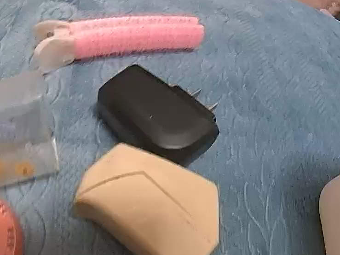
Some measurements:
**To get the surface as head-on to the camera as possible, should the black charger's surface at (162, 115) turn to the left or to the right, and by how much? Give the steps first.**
Normal (right, down, forward): (0.14, -0.51, -0.85)
Result: Turn it to the left by 8°.

